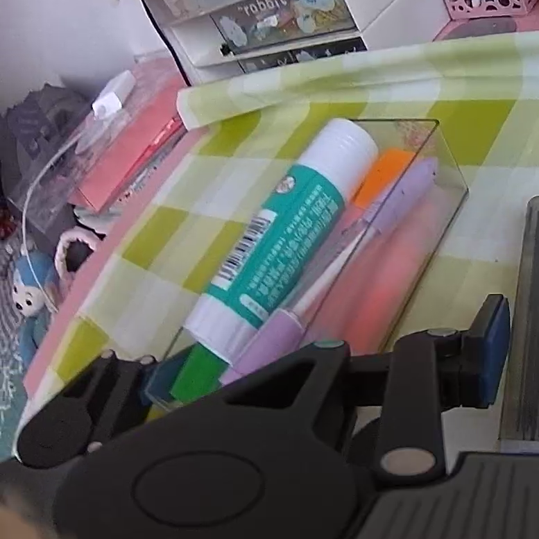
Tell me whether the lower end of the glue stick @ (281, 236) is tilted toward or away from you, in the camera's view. Toward.
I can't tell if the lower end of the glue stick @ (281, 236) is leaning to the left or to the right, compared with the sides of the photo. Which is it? Left.
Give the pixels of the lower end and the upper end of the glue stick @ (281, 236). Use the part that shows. (211, 352) and (359, 126)
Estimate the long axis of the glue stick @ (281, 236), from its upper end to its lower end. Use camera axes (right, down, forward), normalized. (-0.54, 0.80, -0.26)
